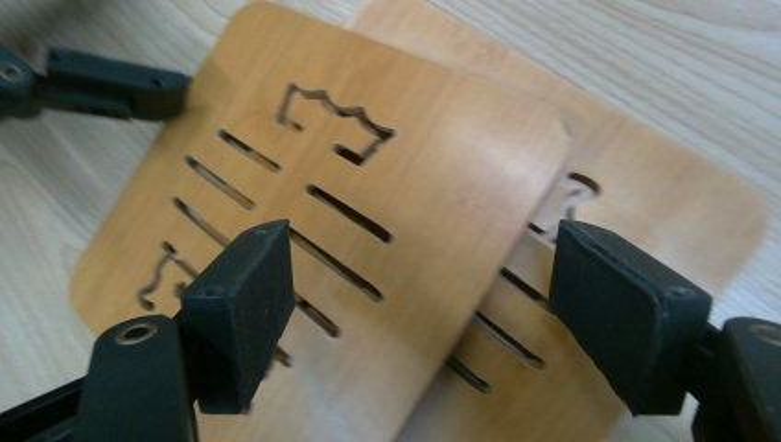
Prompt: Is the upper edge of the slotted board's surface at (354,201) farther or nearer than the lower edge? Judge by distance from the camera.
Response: Farther

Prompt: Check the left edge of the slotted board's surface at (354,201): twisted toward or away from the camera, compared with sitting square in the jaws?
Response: Away from the camera

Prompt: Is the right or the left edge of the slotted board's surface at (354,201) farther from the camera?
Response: The left edge

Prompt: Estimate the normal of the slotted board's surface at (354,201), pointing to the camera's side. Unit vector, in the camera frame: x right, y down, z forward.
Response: x=-0.25, y=-0.14, z=-0.96

